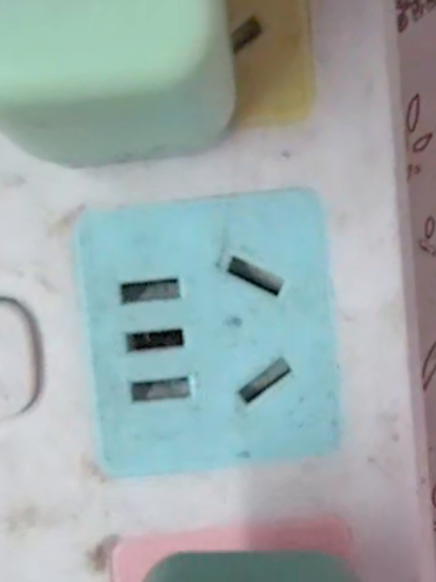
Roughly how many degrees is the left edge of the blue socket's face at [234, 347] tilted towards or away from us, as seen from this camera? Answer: 0°.
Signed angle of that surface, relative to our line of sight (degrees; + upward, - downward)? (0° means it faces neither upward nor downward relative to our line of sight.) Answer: -7
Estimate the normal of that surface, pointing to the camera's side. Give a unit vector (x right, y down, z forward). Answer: (-0.02, 0.06, -1.00)
